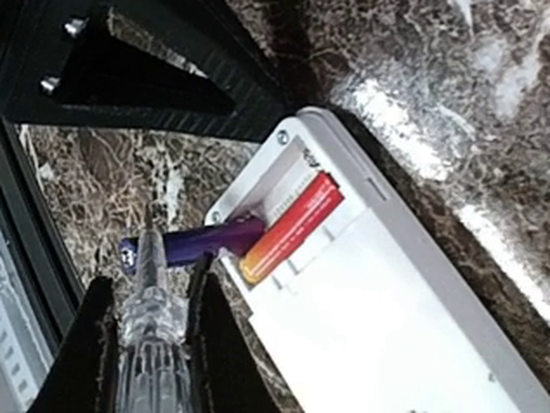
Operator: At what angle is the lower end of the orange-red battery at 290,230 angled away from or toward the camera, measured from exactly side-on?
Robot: 35 deg away
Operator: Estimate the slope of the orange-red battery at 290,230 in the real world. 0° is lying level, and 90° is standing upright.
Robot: 3 deg
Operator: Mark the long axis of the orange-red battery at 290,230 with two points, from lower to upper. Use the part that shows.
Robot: 244,277 and 335,181
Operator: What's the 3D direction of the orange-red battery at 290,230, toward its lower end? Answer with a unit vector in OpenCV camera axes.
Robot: (-0.55, 0.63, 0.55)
